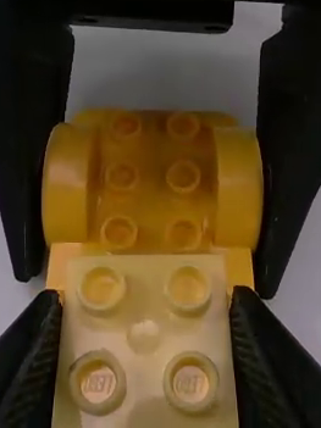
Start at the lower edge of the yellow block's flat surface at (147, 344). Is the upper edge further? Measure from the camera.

Yes

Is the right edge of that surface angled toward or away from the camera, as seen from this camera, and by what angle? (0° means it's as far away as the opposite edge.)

2 deg toward the camera

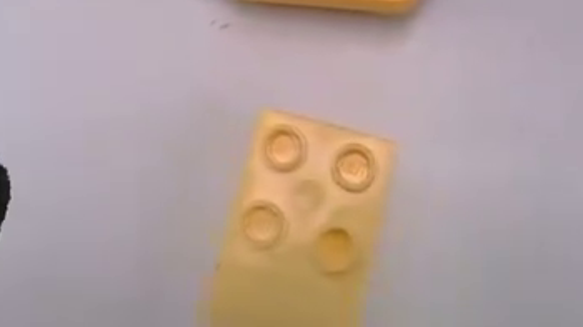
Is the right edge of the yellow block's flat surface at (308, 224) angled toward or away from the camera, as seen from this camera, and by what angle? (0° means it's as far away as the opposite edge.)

4 deg toward the camera

